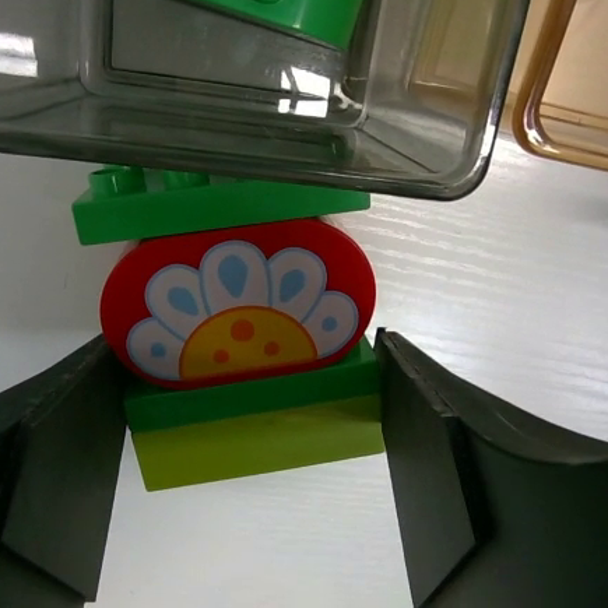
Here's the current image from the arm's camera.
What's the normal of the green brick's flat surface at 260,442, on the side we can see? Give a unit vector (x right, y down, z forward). x=0.12, y=0.35, z=-0.93
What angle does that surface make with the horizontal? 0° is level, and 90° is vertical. 4 degrees
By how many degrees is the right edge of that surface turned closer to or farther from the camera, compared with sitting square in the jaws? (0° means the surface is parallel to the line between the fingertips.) farther by 4 degrees
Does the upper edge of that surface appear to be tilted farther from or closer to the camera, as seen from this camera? closer
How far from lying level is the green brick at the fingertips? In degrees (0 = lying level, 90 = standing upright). 1 degree
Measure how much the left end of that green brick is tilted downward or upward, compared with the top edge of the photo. down by 10 degrees
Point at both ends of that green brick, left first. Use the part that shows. 135,467 and 385,423
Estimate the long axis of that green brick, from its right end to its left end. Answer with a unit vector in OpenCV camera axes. x=-0.98, y=0.17, z=-0.06
